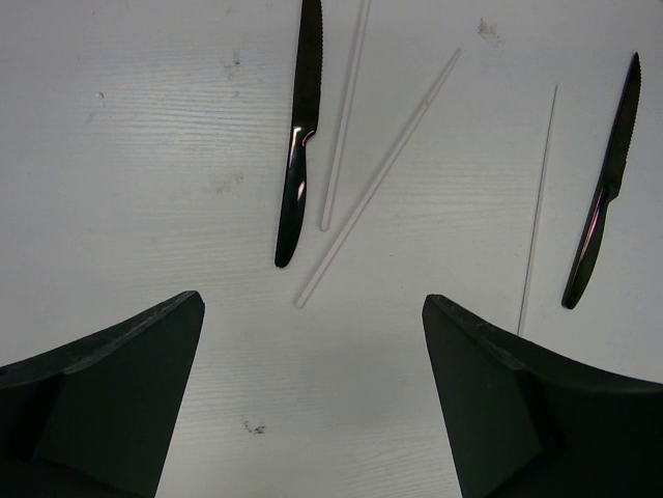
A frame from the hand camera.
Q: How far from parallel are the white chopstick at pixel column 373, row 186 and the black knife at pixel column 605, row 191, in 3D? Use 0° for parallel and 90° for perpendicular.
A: 18 degrees
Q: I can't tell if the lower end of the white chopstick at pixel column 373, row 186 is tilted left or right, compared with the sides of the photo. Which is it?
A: left
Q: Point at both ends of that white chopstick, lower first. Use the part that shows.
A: column 297, row 307 and column 459, row 49
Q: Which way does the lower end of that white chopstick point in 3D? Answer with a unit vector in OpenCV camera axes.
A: [-0.53, 0.85, -0.04]
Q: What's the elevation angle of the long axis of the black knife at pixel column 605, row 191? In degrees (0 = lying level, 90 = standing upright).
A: 0 degrees
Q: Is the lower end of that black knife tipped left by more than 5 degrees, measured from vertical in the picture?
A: yep
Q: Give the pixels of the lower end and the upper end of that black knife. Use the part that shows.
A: column 571, row 309 and column 646, row 53
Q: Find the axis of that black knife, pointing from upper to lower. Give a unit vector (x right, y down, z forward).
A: [-0.25, 0.97, 0.02]
